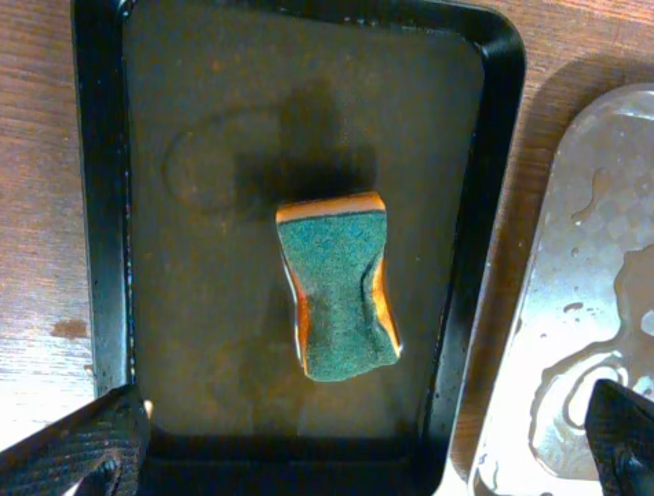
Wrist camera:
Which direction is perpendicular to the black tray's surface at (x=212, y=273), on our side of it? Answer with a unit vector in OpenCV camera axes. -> x=0.04, y=0.28, z=-0.96
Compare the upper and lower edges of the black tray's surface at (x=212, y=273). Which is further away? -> Lower.
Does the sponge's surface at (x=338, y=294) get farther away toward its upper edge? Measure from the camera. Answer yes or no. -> No.
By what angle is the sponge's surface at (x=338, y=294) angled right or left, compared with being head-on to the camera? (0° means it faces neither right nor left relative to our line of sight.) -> Right by 7 degrees.
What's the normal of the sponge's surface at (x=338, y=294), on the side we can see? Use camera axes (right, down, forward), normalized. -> x=0.08, y=0.29, z=-0.95
